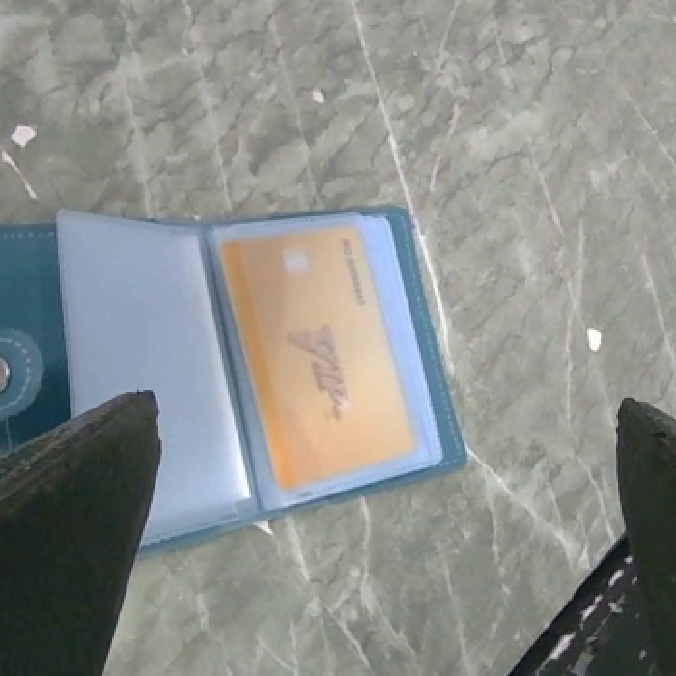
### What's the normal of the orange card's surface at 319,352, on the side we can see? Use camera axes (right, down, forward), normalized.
x=0.42, y=-0.20, z=-0.89

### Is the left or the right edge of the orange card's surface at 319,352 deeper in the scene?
Right.

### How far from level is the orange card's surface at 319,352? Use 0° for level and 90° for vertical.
2°.

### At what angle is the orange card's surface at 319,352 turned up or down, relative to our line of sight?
Up by 12°.

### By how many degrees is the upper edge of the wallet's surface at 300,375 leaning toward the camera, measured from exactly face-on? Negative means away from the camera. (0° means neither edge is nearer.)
-10

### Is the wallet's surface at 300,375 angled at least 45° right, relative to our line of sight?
No.

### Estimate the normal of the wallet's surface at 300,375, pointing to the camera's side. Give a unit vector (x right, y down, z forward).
x=0.43, y=-0.19, z=-0.88

